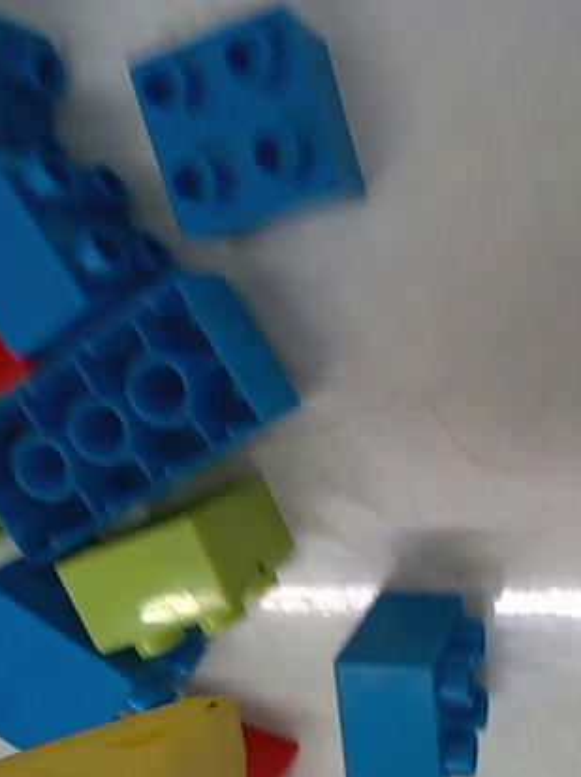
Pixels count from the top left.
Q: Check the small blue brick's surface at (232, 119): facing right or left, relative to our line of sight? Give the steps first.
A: Normal (right, down, forward): [-0.32, 0.11, -0.94]
Result: Left
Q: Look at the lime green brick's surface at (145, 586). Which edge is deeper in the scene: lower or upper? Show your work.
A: Normal (right, down, forward): [-0.36, 0.15, -0.92]
Result: The lower edge
